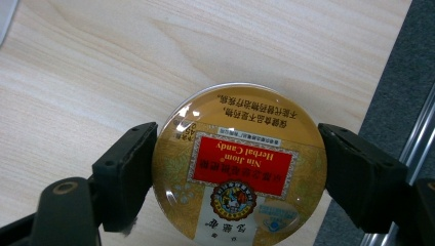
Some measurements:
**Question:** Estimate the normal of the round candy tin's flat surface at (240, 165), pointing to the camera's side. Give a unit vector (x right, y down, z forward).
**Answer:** x=0.03, y=0.11, z=-0.99

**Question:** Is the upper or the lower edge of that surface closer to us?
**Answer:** The upper edge

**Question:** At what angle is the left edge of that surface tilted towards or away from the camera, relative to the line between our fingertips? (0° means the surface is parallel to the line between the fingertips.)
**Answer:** 1 degree towards the camera

